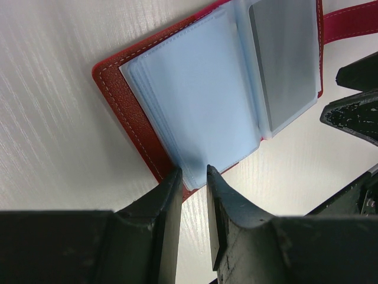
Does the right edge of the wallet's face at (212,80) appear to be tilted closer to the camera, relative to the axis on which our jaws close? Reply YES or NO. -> NO
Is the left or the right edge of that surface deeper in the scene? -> Right
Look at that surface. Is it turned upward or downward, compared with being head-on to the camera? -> Down
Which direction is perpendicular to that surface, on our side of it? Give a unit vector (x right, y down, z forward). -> [0.45, 0.37, -0.81]
